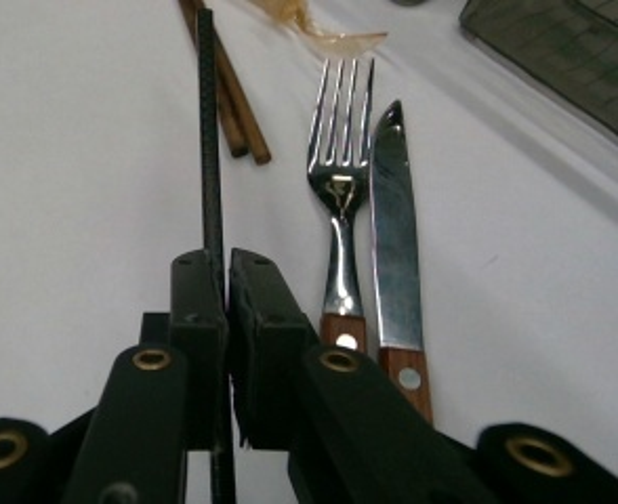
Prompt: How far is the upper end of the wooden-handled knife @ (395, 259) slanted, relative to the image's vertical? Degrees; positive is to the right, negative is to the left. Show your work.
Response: Ends: upper (384, 104); lower (406, 419)
Result: -4

